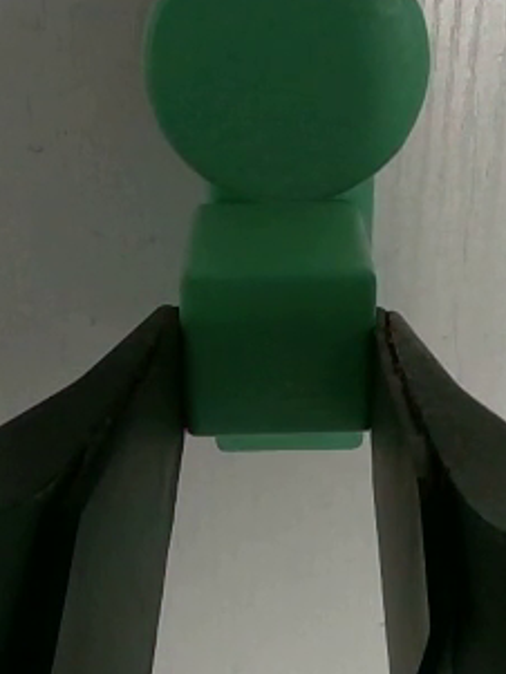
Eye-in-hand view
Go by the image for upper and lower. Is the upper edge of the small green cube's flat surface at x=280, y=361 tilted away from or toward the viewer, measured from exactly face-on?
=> toward the viewer
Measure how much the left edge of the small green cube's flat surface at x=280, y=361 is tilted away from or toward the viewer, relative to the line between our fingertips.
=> 4° toward the viewer
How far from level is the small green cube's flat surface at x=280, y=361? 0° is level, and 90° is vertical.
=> 3°
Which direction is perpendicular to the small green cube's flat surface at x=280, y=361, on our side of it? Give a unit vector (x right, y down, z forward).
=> x=-0.01, y=0.44, z=-0.90
